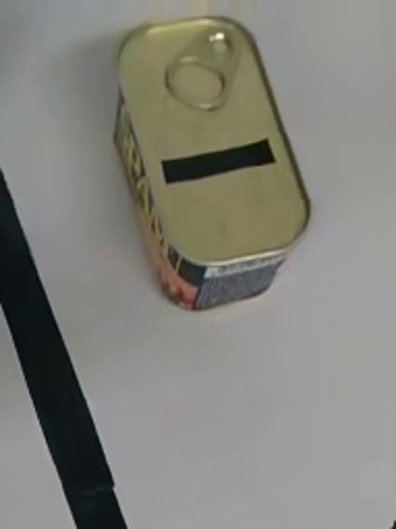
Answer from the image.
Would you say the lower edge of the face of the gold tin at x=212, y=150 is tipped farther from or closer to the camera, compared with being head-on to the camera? Closer
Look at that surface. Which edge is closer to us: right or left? Left
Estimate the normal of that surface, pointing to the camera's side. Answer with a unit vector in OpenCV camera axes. (0.12, -0.40, -0.91)
